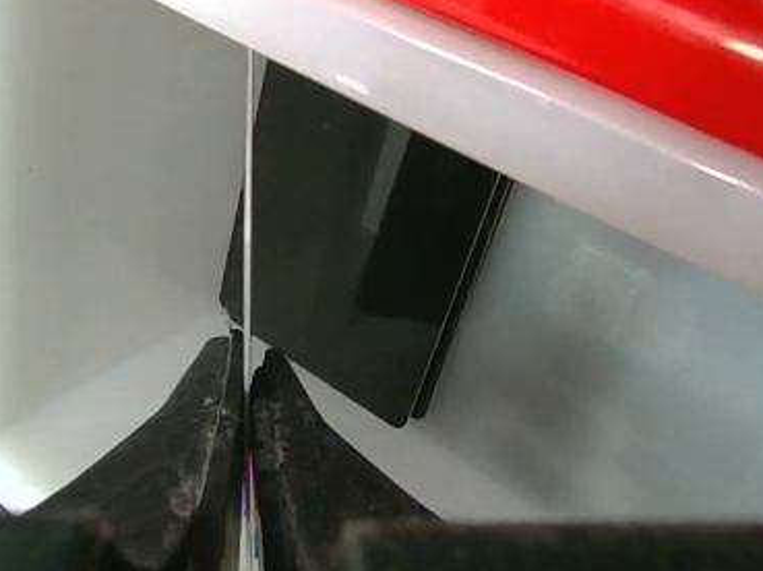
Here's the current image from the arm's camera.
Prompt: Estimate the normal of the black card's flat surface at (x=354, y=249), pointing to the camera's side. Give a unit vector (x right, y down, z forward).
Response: [-0.50, 0.34, -0.80]

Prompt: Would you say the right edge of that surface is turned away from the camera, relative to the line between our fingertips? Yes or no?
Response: no

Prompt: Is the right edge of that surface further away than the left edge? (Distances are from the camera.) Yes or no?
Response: no

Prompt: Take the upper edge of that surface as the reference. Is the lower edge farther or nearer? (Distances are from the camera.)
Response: farther

